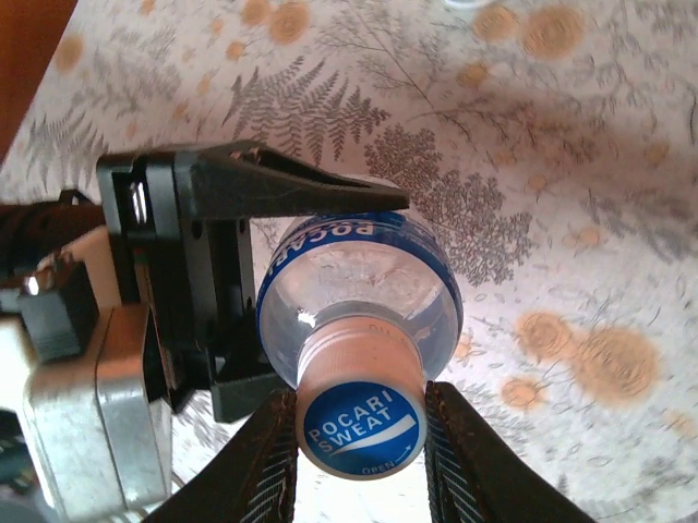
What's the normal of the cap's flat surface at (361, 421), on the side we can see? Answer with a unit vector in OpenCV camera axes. [-0.04, 0.35, -0.94]
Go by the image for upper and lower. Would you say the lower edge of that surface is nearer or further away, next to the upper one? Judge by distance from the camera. Further away
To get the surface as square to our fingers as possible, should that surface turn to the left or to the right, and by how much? Turn it right by 2 deg
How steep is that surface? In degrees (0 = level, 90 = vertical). 34 deg
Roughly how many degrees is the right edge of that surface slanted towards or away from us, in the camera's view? Towards by 1 deg
